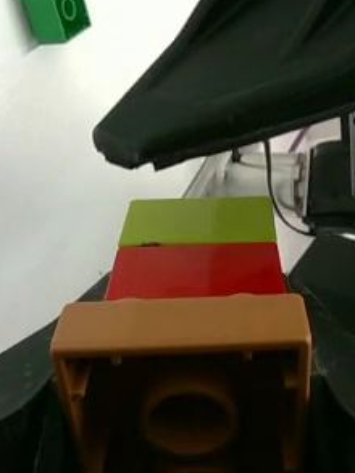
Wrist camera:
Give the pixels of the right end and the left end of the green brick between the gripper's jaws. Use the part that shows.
(274, 219) and (119, 222)

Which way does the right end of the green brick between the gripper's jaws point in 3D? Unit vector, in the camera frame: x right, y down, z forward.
[0.99, -0.02, -0.13]

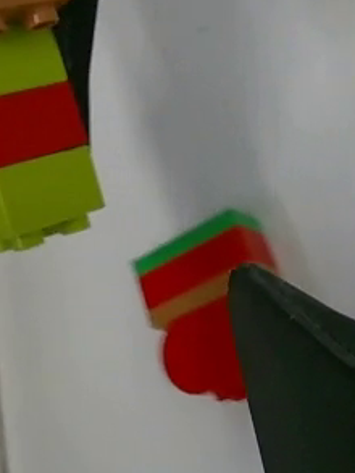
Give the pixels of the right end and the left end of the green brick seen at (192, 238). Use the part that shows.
(250, 207) and (135, 269)

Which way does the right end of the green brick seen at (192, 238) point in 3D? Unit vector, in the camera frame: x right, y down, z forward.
[0.80, -0.45, -0.40]

